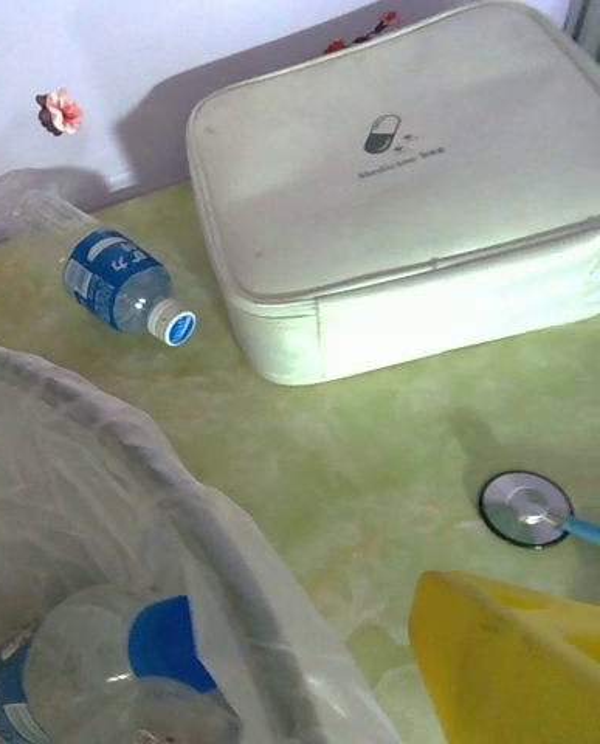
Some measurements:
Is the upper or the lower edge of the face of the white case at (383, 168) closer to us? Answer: Lower
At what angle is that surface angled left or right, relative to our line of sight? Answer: 0°
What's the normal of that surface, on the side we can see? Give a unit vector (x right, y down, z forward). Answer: [-0.06, -0.49, -0.87]
